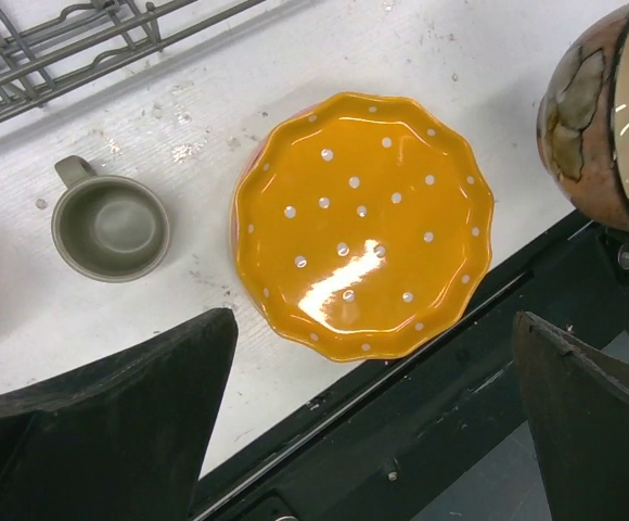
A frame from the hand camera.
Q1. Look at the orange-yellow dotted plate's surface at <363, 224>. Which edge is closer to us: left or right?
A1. The left edge

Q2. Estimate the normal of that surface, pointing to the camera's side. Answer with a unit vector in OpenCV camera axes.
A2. (0.15, 0.15, -0.98)

